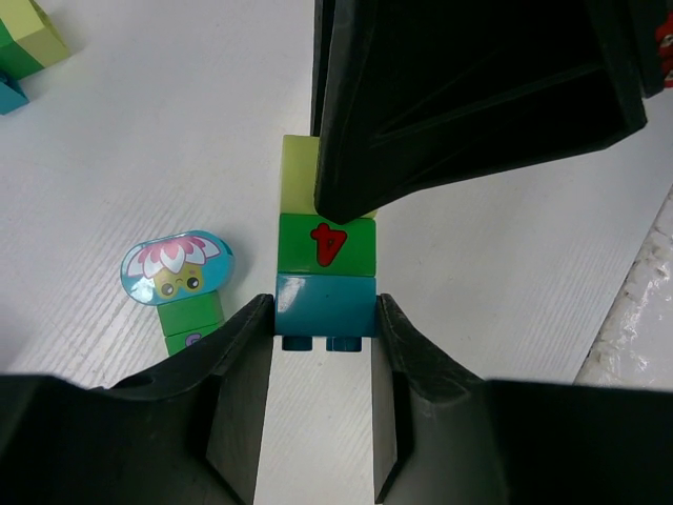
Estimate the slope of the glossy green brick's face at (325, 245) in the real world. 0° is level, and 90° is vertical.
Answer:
6°.
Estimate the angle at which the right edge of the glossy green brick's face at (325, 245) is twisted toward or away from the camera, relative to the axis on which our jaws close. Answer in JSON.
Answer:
{"direction": "away", "degrees": 6}
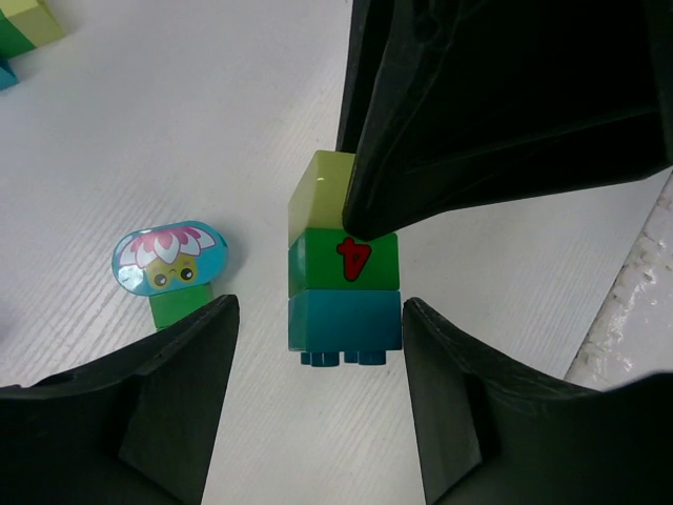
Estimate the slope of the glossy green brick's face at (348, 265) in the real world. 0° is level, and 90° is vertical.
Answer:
4°.
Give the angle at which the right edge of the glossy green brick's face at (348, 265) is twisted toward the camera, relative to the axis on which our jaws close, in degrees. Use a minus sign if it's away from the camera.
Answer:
-12
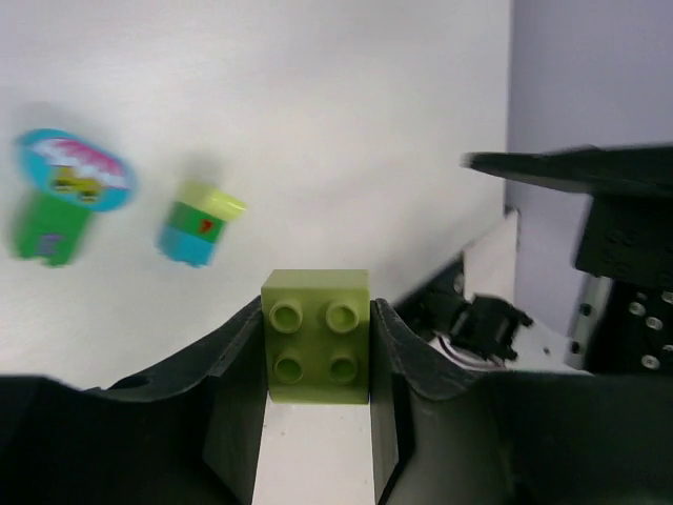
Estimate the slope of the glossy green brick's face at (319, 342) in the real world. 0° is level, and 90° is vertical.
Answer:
44°.
